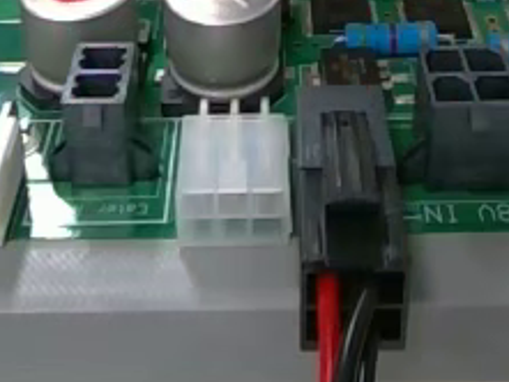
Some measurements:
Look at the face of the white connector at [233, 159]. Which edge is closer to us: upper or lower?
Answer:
Lower.
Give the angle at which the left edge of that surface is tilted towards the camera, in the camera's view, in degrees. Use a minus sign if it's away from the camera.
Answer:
-7
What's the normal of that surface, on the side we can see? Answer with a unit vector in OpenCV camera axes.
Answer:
[-0.08, -0.66, -0.74]
